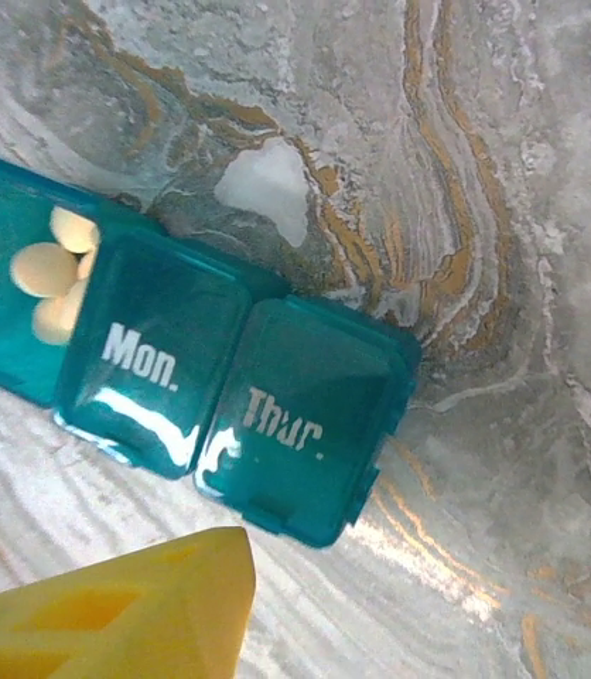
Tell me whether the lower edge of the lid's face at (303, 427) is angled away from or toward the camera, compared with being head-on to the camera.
Away.
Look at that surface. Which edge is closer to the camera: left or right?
Right.
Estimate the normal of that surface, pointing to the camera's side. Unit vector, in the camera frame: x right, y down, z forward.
x=-0.32, y=0.15, z=-0.94
